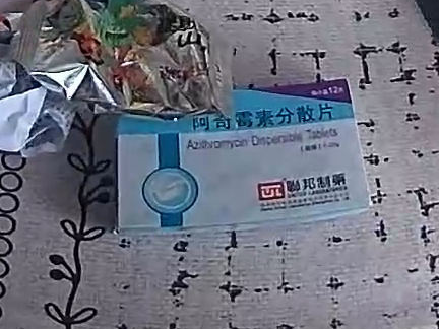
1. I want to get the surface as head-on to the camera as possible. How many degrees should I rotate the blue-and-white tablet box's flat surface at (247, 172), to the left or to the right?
turn it 7° to the left
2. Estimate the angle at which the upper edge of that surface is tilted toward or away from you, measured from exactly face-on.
15° away from me
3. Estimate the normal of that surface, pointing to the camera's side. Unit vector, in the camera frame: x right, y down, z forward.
[0.09, -0.26, -0.96]
